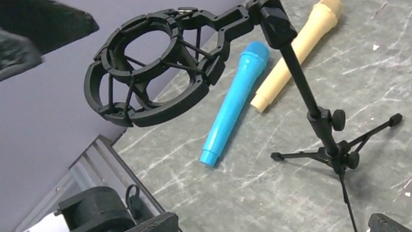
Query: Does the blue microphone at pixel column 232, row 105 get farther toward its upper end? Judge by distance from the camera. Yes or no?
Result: Yes
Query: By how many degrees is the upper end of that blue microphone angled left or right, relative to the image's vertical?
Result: Right by 25 degrees
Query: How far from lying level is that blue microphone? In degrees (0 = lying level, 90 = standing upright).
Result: 4 degrees
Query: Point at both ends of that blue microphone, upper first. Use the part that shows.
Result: column 261, row 43 and column 205, row 164
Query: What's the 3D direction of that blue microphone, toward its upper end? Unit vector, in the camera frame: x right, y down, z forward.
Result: (0.42, -0.87, 0.25)
